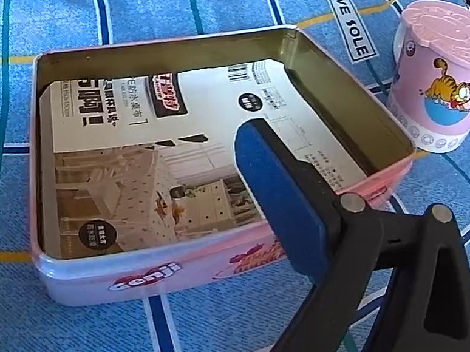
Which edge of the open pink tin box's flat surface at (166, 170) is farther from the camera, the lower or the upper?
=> the upper edge
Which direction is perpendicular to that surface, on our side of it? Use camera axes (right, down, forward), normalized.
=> (0.21, -0.61, -0.76)
